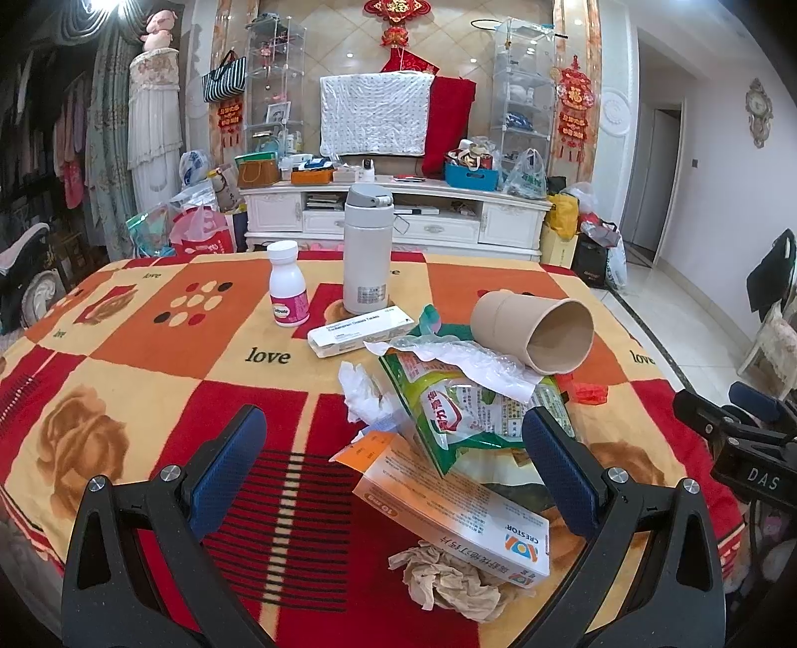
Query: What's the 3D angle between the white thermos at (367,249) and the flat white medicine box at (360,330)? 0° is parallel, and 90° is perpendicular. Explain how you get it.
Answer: Ends: upper (373,183); lower (362,315)
Axis, lower to upper (right, down, forward): x=0.11, y=-0.84, z=-0.54
Other ends: right (411,314); left (309,347)
Other axis, left to right: x=0.81, y=-0.27, z=0.52
Result: 88°
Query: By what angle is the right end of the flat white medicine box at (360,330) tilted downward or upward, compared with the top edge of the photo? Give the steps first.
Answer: Ends: right (411,314); left (309,347)
Result: 18° upward
